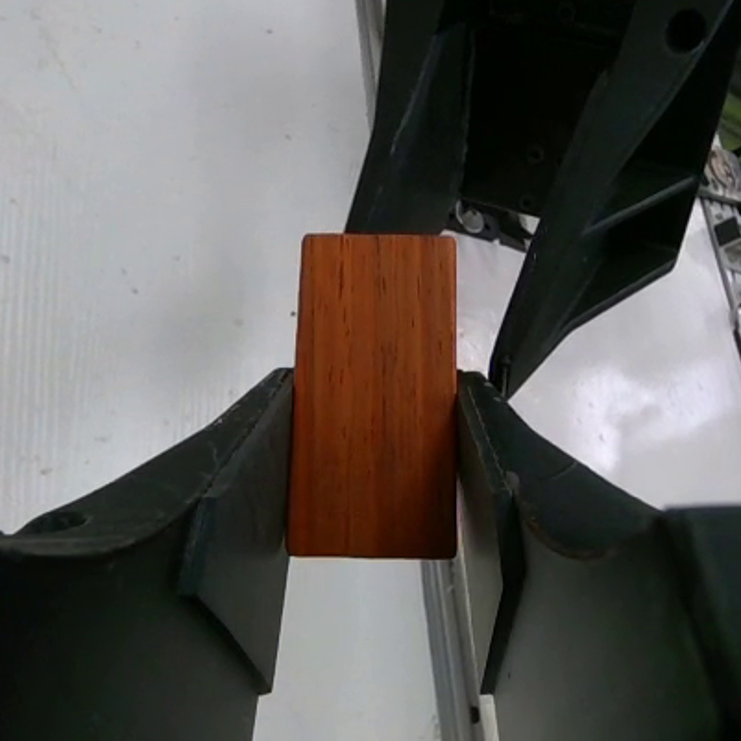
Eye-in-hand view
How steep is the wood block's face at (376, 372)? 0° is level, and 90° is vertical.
42°

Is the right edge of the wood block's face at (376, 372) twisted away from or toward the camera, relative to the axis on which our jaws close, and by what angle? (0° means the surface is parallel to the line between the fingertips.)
toward the camera by 1°

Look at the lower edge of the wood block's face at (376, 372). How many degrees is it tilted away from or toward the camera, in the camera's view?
toward the camera by 13°

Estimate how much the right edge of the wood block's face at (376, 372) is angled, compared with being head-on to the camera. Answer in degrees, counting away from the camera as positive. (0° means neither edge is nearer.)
-4

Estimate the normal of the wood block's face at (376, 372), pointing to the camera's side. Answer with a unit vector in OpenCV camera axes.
x=-0.07, y=-0.23, z=-0.97

